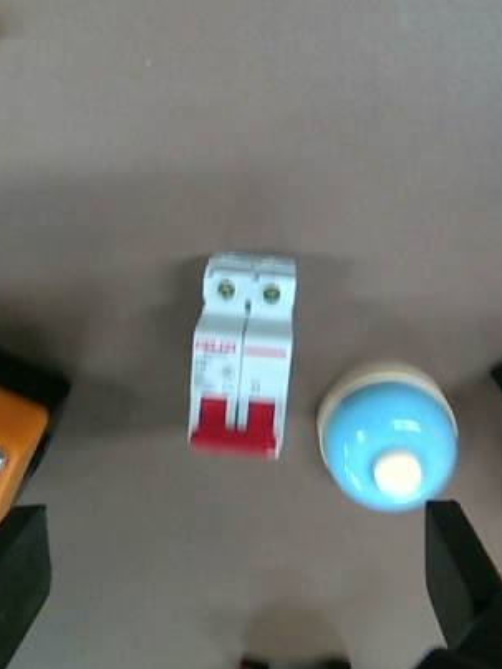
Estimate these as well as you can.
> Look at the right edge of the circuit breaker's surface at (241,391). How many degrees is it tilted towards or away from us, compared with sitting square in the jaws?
1° towards us
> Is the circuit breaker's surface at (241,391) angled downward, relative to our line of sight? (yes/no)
Yes
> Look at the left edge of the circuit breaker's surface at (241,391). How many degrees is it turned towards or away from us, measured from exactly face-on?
4° away from us
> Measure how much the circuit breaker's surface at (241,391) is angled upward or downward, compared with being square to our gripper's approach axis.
1° downward
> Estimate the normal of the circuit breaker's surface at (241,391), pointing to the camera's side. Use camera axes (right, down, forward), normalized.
x=-0.06, y=0.21, z=-0.98
